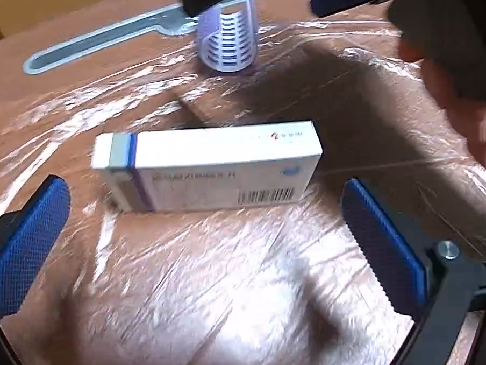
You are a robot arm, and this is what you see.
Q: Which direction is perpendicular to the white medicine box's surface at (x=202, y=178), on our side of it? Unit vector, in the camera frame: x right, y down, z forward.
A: x=0.12, y=0.87, z=-0.48
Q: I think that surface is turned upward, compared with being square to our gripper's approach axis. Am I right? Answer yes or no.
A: no
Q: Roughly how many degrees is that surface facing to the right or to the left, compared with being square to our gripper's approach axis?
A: 3° to the right
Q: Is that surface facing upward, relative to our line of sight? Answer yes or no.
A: no
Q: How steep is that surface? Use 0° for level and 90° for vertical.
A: 88°
